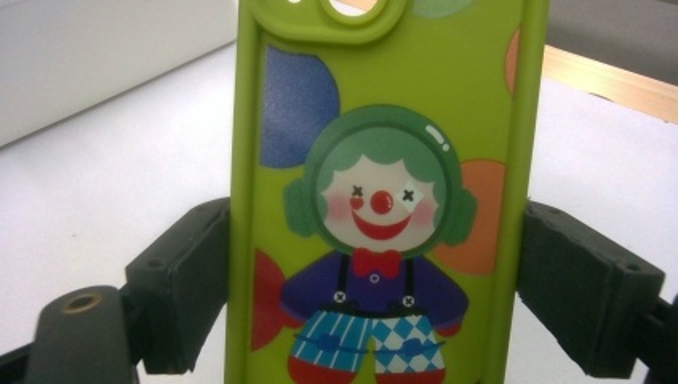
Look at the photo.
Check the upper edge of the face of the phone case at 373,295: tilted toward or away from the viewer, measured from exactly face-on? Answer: toward
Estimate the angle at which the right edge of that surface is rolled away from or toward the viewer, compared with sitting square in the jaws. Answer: away by 1 degree
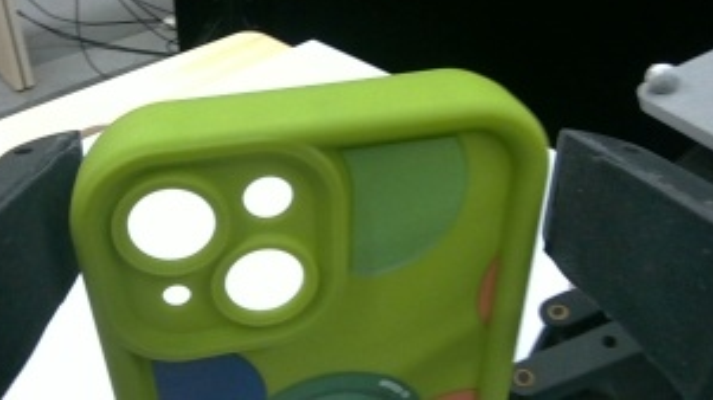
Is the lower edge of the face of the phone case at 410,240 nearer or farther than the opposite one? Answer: farther
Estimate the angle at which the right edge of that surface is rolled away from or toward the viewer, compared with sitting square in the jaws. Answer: away by 6 degrees
